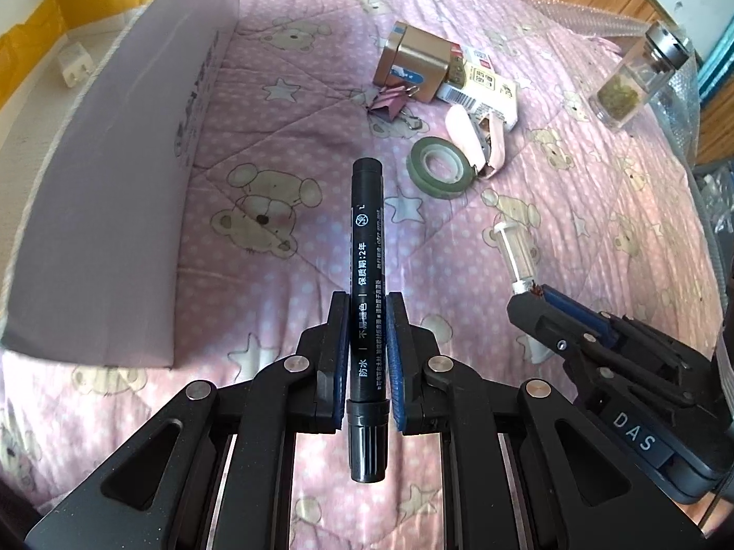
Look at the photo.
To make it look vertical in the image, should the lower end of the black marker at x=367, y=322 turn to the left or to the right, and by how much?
Turn it to the left by 1°.
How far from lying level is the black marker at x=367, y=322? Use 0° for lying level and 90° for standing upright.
1°.
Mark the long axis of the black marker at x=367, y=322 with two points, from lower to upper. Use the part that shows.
x=369, y=482 and x=364, y=158
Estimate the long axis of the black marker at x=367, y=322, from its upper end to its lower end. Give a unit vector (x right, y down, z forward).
(0.01, 0.97, -0.25)
